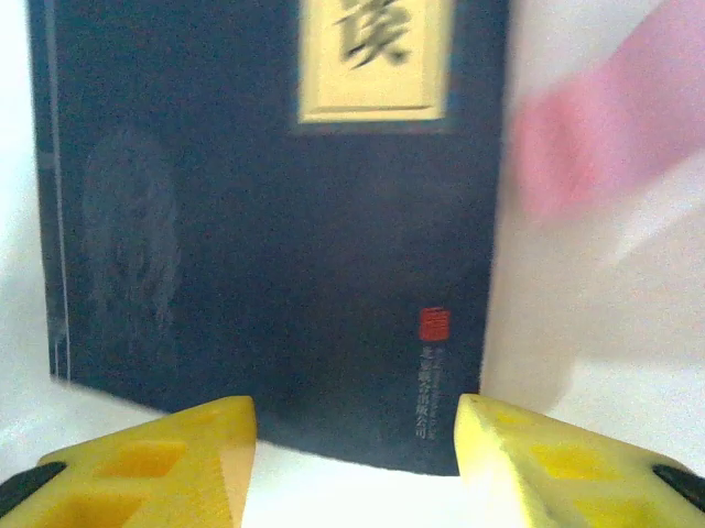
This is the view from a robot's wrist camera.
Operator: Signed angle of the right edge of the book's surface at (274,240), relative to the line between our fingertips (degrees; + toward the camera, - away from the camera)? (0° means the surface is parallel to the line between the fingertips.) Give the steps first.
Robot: Normal (right, down, forward): x=-0.34, y=0.18, z=-0.92
Line between the fingertips: x=1.00, y=0.01, z=0.00
Result: 20
